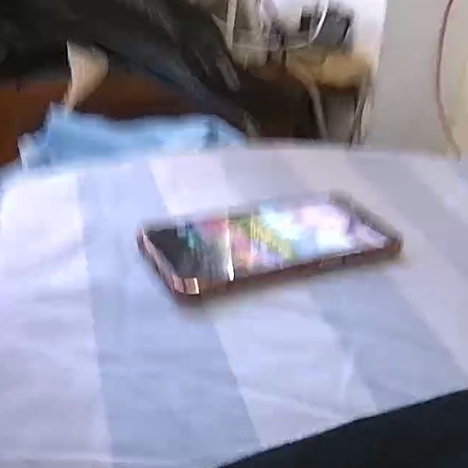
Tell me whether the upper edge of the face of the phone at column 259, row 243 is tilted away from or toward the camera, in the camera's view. away
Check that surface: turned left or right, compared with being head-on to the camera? right
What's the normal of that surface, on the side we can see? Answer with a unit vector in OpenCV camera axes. (0.10, -0.87, -0.48)
